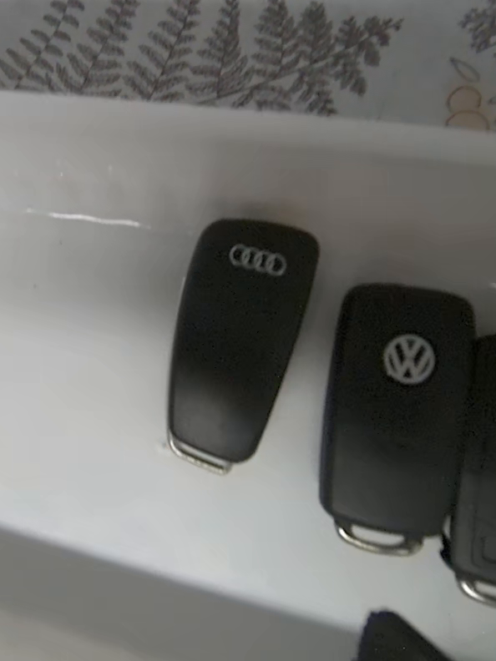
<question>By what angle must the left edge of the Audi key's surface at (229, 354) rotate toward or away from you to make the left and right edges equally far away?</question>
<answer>Turn it 1° away from me.</answer>
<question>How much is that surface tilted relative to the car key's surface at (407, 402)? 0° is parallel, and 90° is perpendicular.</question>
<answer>2°.</answer>
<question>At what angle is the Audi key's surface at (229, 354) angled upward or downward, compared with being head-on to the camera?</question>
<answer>5° down.</answer>
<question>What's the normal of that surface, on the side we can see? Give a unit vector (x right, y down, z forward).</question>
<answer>(0.05, 0.05, -1.00)</answer>
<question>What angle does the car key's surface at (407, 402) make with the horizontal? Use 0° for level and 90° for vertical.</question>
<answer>3°.</answer>
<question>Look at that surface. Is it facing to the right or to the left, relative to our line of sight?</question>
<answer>Right.</answer>
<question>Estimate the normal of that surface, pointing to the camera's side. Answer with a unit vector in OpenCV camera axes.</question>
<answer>(0.08, 0.06, -0.99)</answer>
